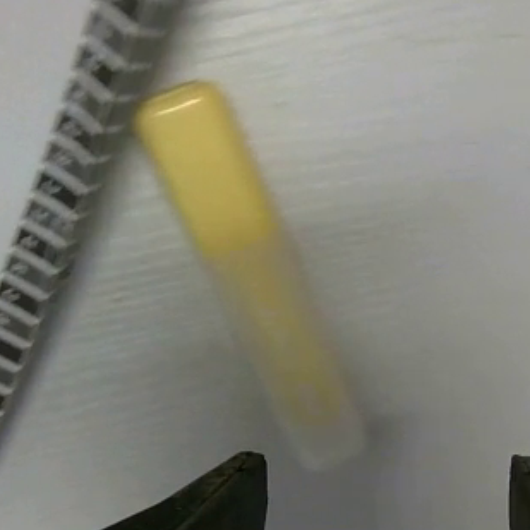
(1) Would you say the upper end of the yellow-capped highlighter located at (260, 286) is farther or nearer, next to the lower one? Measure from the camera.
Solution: Nearer
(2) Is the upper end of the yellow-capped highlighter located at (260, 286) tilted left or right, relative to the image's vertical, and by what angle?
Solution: Left by 24 deg
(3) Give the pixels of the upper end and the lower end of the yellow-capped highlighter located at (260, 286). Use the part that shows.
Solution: (172, 90) and (338, 460)
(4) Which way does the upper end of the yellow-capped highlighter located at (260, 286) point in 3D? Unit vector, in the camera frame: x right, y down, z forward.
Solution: (-0.36, -0.86, -0.35)
